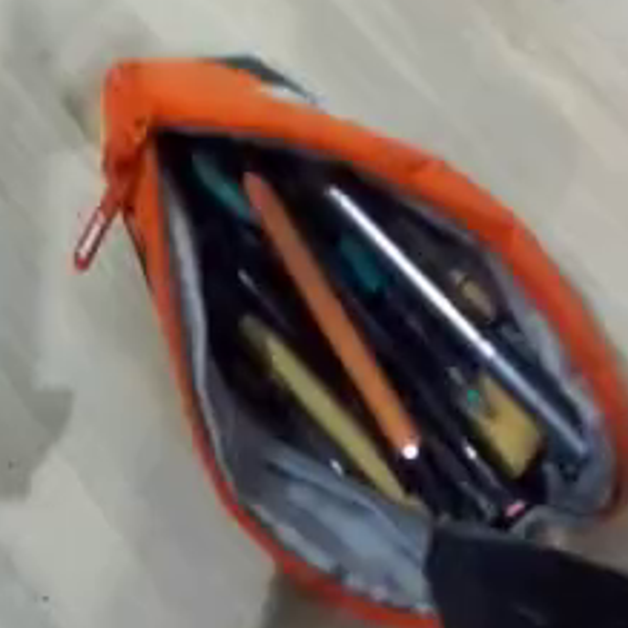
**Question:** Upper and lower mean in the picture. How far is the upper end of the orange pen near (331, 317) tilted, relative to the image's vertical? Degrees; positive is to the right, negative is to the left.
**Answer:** -30

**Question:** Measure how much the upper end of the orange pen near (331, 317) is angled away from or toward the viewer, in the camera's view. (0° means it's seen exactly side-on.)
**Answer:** Away by 16 degrees

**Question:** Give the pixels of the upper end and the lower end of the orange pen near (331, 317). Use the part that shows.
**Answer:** (247, 173) and (414, 458)

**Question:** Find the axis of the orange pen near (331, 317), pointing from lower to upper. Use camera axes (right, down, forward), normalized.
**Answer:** x=-0.49, y=-0.83, z=0.28

